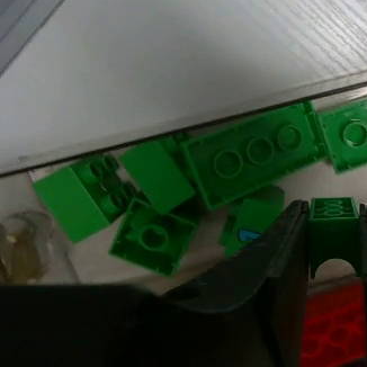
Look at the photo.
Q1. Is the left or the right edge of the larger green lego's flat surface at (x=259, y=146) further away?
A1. The right edge

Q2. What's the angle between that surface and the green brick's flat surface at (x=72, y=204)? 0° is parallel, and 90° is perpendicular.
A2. 20°

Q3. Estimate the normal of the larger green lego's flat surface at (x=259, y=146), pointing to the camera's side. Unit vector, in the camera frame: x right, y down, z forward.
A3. (0.11, 0.08, -0.99)

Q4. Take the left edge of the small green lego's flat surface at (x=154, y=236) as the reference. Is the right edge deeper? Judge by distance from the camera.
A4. Nope

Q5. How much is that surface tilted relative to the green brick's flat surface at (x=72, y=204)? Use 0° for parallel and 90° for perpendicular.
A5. 6°

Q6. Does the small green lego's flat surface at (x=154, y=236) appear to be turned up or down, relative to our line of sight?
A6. Down

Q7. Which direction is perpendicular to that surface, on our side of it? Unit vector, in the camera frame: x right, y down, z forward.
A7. (-0.16, 0.35, -0.92)

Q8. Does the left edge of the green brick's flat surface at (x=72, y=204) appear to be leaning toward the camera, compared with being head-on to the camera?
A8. Nope

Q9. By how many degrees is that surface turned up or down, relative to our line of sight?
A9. 18° down

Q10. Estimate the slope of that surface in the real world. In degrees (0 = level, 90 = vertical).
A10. 2°

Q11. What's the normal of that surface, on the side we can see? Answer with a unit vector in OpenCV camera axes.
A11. (-0.20, 0.24, -0.95)

